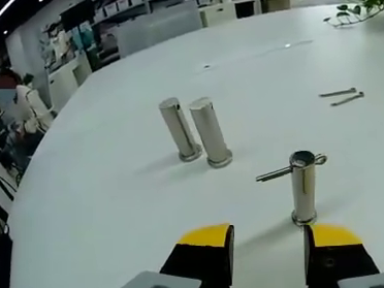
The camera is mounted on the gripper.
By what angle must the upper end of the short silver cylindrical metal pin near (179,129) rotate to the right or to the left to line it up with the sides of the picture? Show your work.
Ends: upper (166,99); lower (193,159)
Result: turn it 24 degrees right
